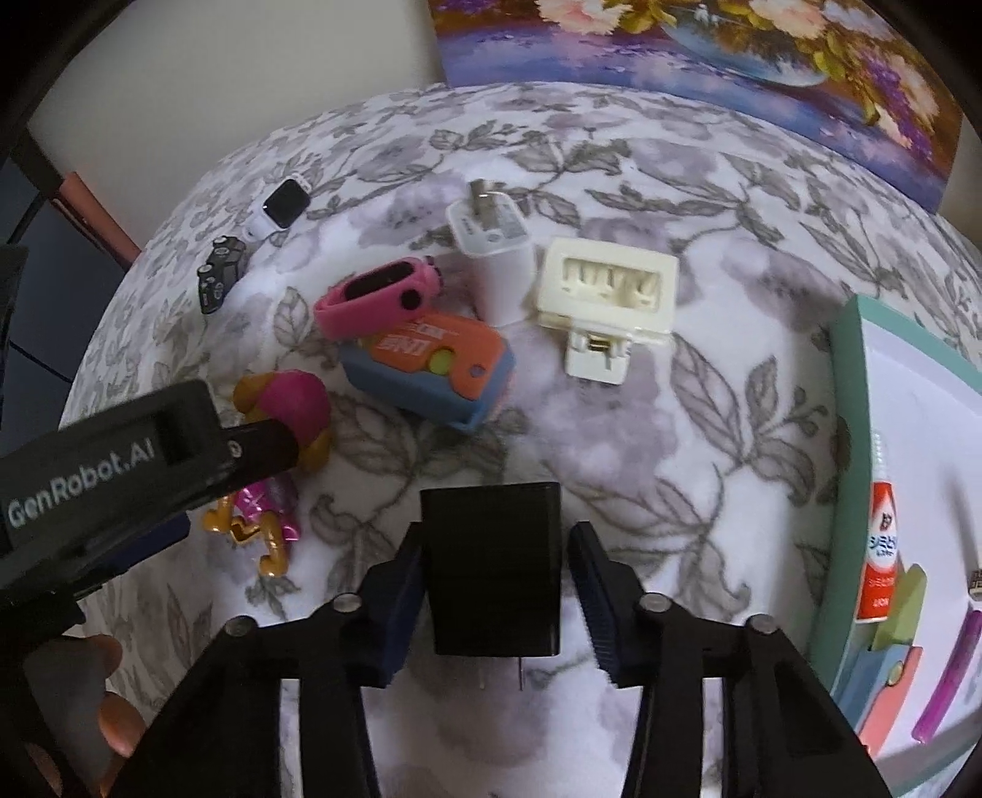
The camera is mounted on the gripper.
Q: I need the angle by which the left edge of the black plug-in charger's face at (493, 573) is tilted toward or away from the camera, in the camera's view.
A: away by 8°
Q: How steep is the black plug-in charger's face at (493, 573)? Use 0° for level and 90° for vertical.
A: 18°
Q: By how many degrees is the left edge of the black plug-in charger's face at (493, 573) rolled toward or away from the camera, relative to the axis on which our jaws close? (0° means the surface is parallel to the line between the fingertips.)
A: away by 7°
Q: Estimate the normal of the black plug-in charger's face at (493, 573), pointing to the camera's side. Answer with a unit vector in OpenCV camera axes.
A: (-0.13, -0.11, -0.98)
